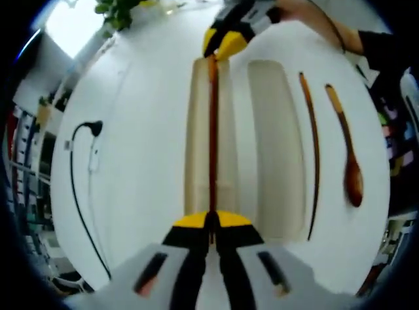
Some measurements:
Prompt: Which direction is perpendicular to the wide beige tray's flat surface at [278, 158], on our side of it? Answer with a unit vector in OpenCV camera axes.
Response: x=-0.22, y=-0.22, z=-0.95

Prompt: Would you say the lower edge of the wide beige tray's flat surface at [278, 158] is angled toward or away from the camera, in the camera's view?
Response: Toward

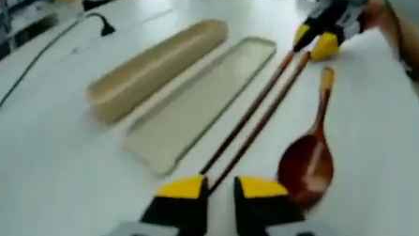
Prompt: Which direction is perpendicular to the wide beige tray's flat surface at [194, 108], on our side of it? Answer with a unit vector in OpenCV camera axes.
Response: x=-0.06, y=-0.71, z=-0.70

